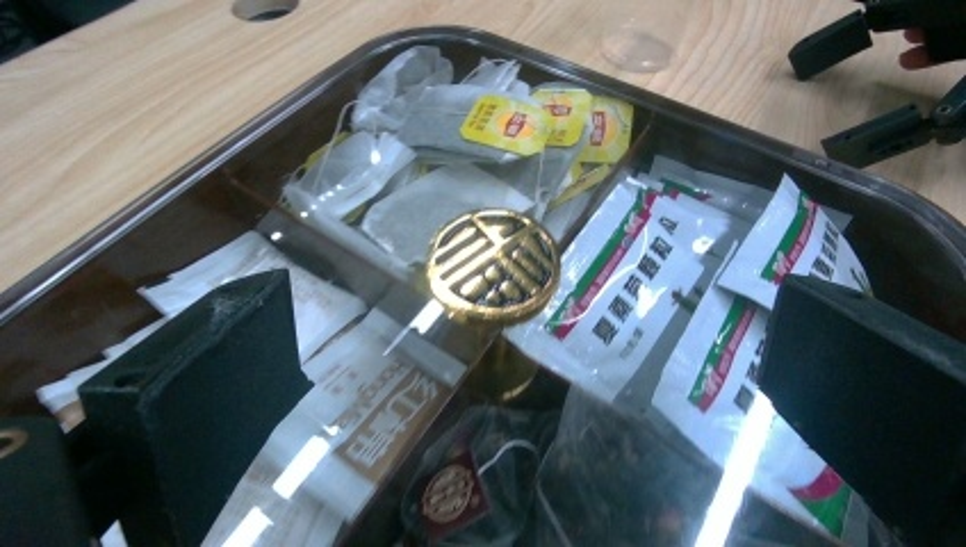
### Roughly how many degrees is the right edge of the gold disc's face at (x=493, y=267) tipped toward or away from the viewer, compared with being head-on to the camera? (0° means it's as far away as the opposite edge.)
0 degrees.

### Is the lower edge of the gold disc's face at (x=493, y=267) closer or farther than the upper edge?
Closer.

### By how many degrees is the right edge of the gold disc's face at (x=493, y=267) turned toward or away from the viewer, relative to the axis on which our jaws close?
1 degree toward.

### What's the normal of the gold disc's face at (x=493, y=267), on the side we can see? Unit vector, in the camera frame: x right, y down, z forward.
(-0.02, -0.56, -0.83)

